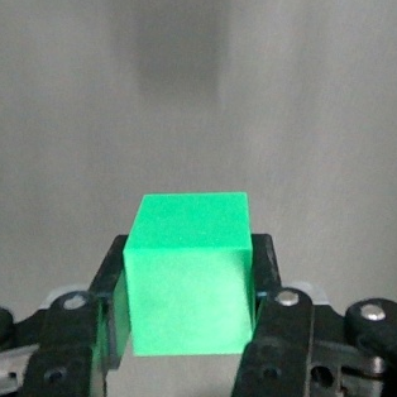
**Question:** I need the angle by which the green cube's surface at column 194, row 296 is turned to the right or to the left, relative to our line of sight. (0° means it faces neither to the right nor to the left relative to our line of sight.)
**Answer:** 2 deg to the left

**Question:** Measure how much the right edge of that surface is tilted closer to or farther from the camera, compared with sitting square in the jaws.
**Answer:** 2 deg farther from the camera

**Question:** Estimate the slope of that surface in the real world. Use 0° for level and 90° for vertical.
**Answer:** 10 deg

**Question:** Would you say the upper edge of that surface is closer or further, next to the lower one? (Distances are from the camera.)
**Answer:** closer

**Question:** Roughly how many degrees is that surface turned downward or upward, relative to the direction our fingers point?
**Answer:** 3 deg downward

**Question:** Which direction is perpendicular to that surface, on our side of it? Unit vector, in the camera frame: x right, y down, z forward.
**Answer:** [-0.02, 0.34, -0.94]

